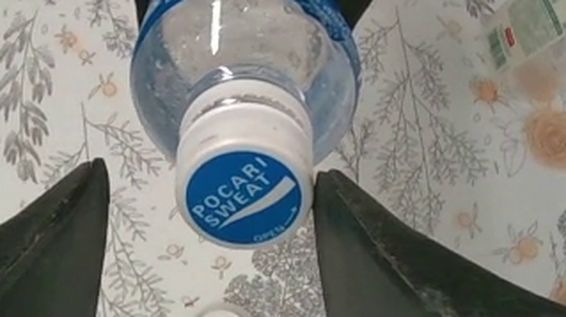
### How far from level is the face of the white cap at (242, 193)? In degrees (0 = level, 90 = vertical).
46 deg

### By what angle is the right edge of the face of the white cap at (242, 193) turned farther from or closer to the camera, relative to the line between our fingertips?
0 deg

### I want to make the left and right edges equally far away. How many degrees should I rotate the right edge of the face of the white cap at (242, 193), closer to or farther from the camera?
Turn it closer to the camera by 2 deg

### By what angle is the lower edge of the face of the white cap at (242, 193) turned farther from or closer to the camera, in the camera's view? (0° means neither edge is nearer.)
Farther from the camera by 33 deg

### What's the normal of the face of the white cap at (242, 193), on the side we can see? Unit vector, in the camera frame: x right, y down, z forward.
x=0.08, y=0.50, z=-0.86

